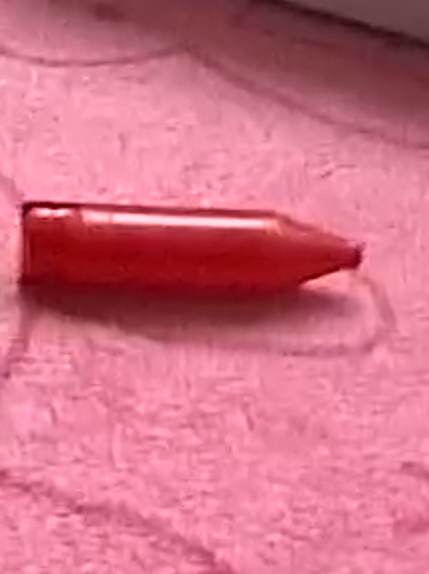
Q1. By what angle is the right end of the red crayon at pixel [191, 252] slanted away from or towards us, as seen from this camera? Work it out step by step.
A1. Ends: right [362, 257]; left [21, 243]
Axis, left to right (right, down, forward): (0.99, 0.03, 0.12)
Result: Away by 6°.

